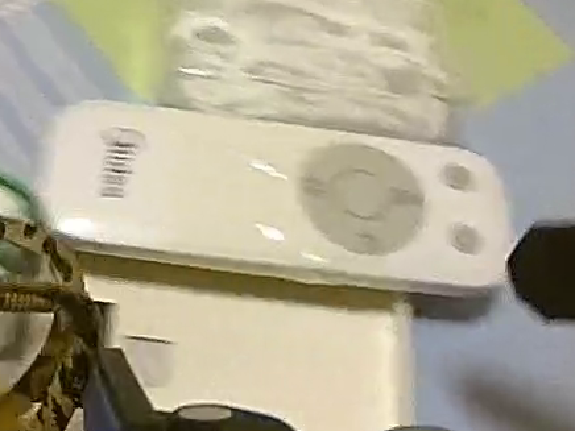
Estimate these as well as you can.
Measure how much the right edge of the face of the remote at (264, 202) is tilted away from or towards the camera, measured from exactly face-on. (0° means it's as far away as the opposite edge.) 15° away from the camera
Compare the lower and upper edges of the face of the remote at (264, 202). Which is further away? the upper edge
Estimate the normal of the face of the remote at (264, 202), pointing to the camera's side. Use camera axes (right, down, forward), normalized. (0.23, -0.51, -0.83)
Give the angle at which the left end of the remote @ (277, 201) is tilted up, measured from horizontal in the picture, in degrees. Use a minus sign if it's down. 8
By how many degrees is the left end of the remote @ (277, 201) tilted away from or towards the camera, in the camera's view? 11° towards the camera
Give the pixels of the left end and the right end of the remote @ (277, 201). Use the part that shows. (42, 167) and (511, 234)
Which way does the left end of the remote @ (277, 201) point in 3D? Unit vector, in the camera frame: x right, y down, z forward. (-0.97, -0.14, -0.19)
